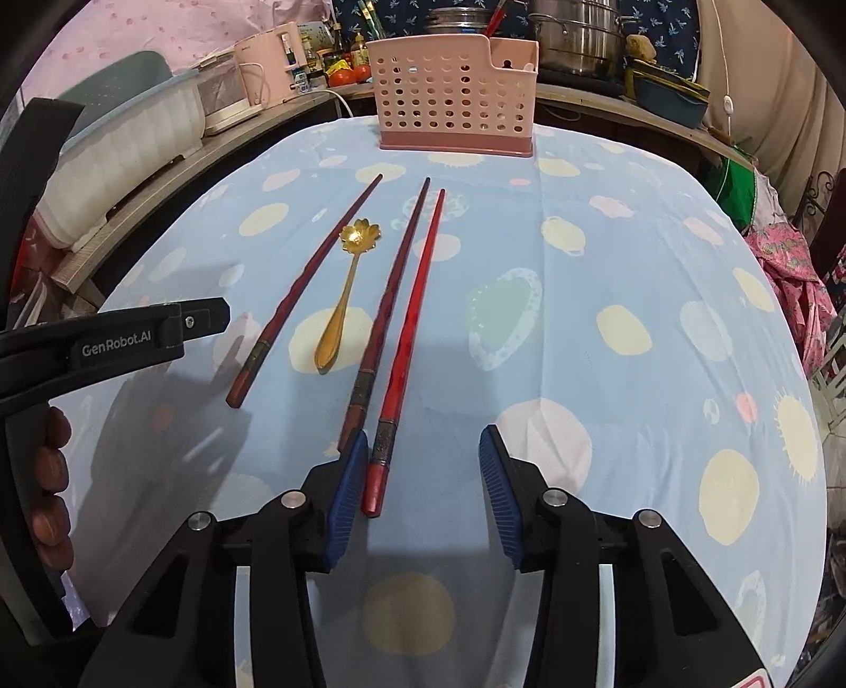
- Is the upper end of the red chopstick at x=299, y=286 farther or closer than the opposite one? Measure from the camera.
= Farther.
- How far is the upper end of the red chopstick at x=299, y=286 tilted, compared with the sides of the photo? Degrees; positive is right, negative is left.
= 33
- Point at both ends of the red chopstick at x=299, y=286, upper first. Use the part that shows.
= x=381, y=174 and x=231, y=407
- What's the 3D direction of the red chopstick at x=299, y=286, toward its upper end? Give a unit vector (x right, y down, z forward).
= x=0.23, y=-0.79, z=0.57
